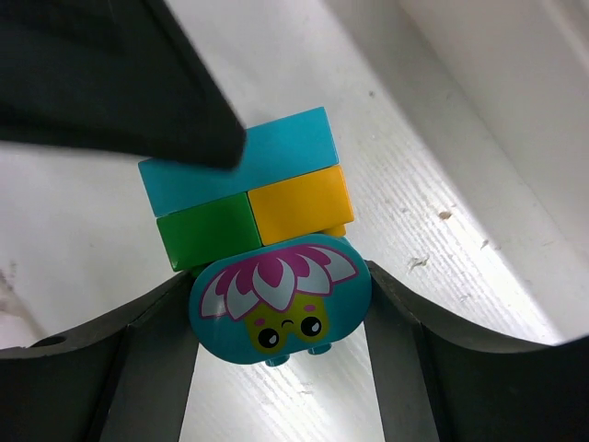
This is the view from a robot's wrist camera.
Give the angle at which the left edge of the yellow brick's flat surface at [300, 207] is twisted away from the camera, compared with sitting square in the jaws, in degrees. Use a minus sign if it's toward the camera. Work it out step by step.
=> Normal (right, down, forward): [-0.01, 0.10, -1.00]
Line between the fingertips: [1.00, -0.01, -0.01]
Result: 0
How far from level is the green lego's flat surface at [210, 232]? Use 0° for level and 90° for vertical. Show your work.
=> Normal (right, down, forward): [-0.01, 0.09, -1.00]
Up: [-0.06, 0.04, -1.00]
Result: 4 deg
